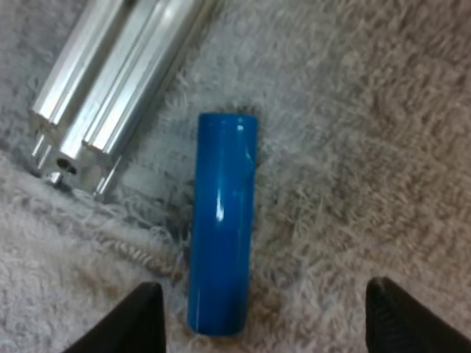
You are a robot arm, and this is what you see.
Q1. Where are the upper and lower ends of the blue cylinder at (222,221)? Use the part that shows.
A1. (229,114) and (215,335)

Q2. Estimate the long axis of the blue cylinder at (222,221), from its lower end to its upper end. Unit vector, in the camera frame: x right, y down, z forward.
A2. [0.06, -1.00, -0.07]

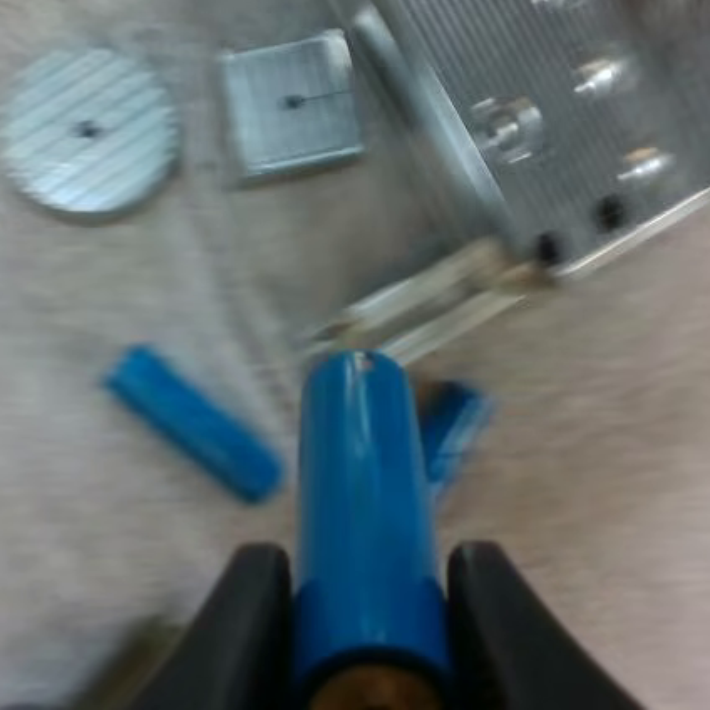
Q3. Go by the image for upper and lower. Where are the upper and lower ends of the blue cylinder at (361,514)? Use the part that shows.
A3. (348,352) and (376,687)

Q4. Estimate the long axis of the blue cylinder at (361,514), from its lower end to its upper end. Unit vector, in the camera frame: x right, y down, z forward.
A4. [-0.04, -0.45, 0.89]

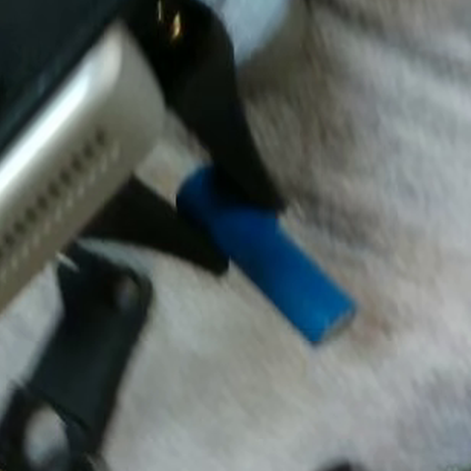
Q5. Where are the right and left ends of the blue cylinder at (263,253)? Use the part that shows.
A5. (341,328) and (186,180)

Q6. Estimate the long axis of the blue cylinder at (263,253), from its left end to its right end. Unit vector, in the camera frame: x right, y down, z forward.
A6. [0.66, 0.64, -0.39]

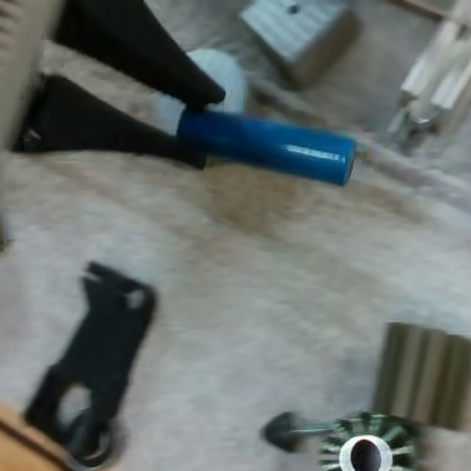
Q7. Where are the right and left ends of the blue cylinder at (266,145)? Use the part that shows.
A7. (352,165) and (178,124)

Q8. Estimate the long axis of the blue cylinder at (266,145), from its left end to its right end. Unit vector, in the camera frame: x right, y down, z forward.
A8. [0.93, 0.23, -0.29]

